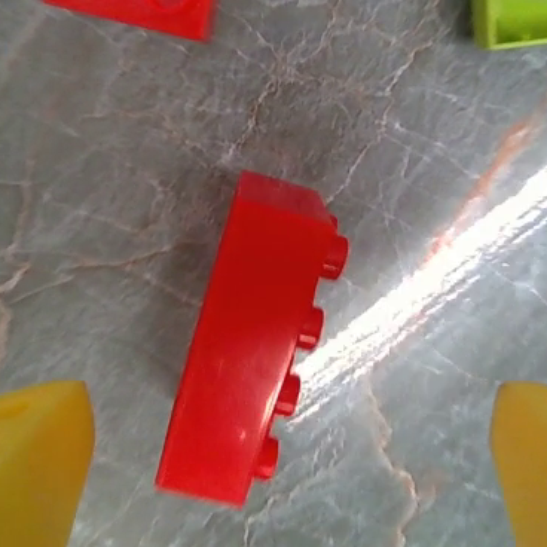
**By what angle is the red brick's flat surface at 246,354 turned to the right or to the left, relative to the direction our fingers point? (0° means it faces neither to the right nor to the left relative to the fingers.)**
to the right by 3 degrees

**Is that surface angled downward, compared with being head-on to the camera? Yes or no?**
yes

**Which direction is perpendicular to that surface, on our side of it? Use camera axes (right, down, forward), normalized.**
(0.01, 0.34, -0.94)

